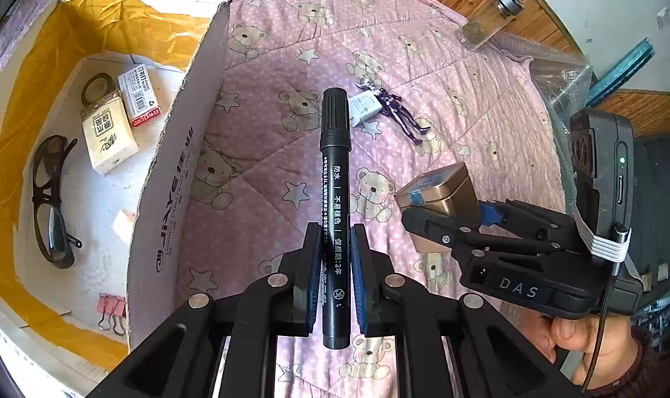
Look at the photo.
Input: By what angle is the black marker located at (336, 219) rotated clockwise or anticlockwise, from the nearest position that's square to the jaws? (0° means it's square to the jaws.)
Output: 1° anticlockwise
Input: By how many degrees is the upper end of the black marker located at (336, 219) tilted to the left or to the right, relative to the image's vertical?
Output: 1° to the left
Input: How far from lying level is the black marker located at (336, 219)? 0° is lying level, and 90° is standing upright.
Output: 5°
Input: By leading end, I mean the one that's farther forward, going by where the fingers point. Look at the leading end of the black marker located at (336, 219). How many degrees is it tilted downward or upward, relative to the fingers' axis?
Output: 61° upward
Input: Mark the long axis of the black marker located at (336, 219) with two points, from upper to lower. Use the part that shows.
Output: (335, 87) and (337, 349)
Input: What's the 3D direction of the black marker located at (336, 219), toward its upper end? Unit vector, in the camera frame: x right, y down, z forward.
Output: x=-0.01, y=-0.99, z=0.11
